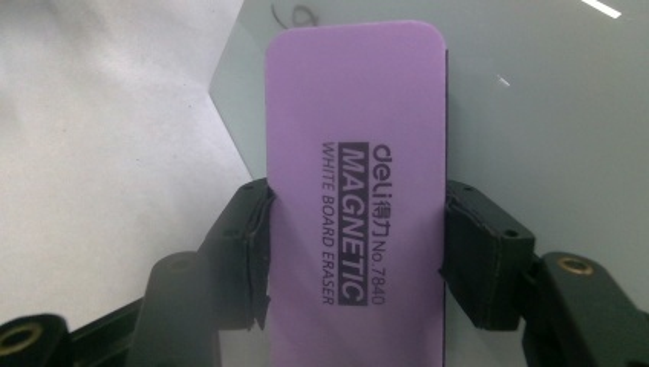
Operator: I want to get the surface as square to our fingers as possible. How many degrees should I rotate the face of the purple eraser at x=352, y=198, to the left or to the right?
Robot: turn it 11 degrees right
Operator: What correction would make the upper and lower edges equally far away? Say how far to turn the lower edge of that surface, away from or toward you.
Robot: turn it 3 degrees toward me
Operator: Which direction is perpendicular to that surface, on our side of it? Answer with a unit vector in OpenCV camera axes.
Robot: x=-0.17, y=0.00, z=-0.98
